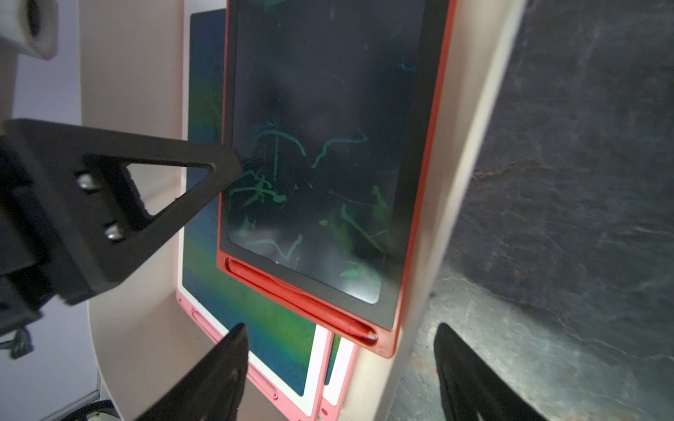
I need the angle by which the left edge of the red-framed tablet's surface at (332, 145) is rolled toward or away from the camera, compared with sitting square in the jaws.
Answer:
30 degrees away.
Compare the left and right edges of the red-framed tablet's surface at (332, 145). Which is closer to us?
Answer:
Right.
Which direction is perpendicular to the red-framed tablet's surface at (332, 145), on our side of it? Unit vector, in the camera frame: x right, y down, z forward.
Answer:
[-0.51, 0.09, -0.86]
